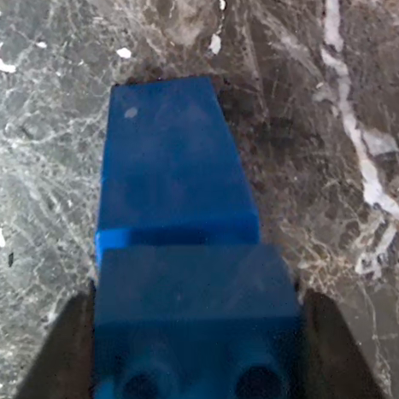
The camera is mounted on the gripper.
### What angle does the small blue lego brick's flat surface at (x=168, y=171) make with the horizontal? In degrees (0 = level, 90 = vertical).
89°

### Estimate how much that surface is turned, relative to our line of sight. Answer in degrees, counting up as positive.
61

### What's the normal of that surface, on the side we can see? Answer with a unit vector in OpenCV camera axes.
x=-0.05, y=-0.85, z=-0.53

